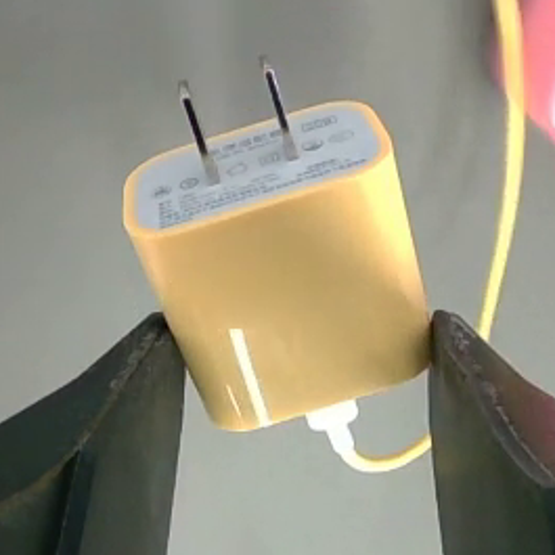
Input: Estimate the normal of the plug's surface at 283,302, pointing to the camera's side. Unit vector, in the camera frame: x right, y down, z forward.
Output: x=0.11, y=0.56, z=-0.82
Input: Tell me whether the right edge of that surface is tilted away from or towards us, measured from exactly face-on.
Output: Away from us
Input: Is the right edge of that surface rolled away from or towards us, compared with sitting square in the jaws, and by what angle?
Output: Away from us by 9°
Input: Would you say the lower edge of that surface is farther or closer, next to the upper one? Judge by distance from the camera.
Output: Farther
